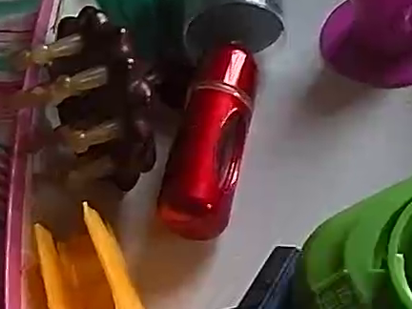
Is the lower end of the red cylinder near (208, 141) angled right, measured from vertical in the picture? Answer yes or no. no
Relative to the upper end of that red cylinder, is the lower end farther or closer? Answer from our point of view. closer
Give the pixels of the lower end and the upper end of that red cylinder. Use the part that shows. (186, 237) and (235, 45)
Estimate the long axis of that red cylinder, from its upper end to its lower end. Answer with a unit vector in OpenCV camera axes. (-0.23, 0.87, -0.43)
